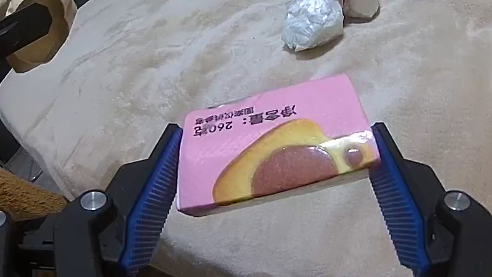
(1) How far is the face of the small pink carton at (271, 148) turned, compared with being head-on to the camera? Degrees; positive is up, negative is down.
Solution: 33
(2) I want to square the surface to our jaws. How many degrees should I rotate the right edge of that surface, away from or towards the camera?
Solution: turn it 11 deg away from the camera
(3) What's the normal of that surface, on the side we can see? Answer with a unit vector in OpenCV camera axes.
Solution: [-0.24, -0.56, -0.80]
